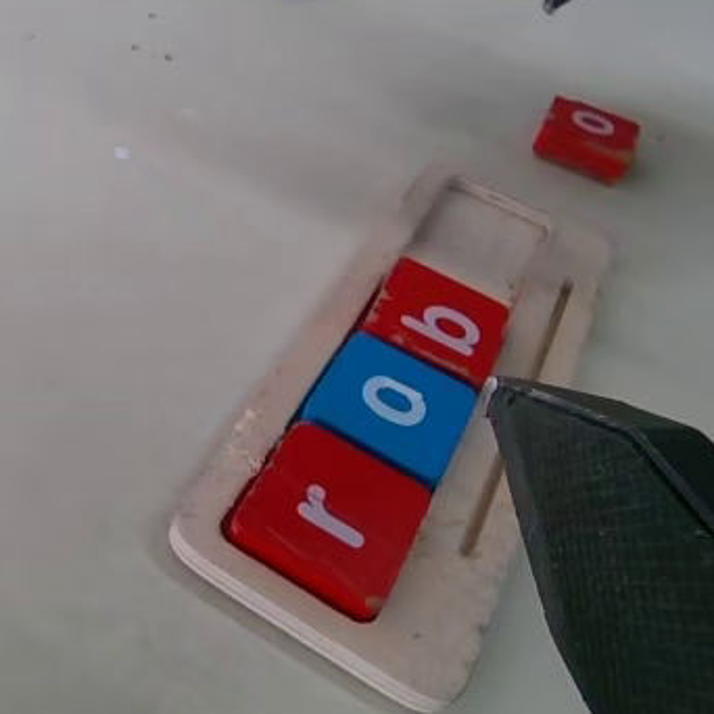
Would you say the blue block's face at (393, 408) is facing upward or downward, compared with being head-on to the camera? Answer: upward
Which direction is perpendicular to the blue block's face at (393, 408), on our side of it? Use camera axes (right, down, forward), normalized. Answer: [0.31, -0.65, -0.69]
